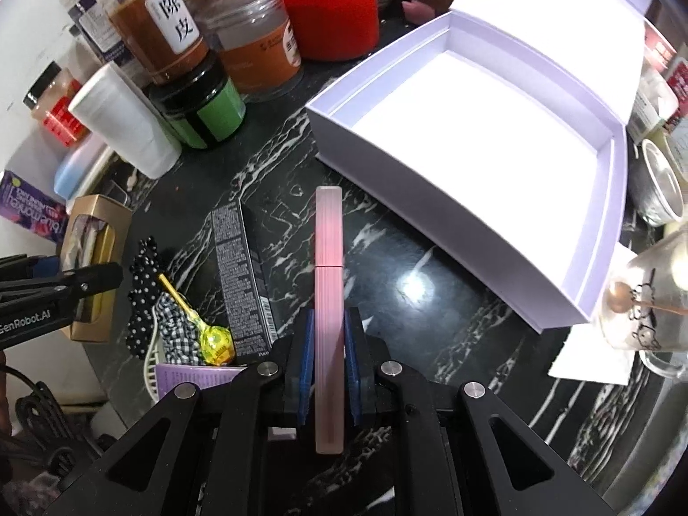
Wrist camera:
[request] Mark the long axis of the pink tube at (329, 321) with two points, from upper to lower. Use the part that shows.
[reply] (329, 186) and (329, 454)
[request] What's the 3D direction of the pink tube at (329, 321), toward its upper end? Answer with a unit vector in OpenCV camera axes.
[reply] [-0.01, -0.98, 0.21]
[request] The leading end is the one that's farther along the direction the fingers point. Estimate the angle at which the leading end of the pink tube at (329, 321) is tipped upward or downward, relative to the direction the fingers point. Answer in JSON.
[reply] {"direction": "up", "degrees": 60}
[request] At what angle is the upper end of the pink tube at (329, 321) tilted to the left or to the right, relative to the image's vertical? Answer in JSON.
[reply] {"direction": "none", "degrees": 0}
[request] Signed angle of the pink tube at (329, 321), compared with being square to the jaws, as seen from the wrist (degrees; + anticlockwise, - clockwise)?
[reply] 0
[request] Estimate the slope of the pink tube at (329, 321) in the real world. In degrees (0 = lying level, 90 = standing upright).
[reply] 2 degrees
